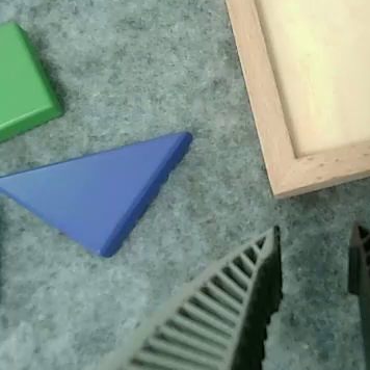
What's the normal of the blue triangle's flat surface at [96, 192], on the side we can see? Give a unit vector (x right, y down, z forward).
(-0.28, -0.22, -0.94)
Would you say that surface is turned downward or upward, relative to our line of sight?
Up.
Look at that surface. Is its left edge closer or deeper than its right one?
Deeper.
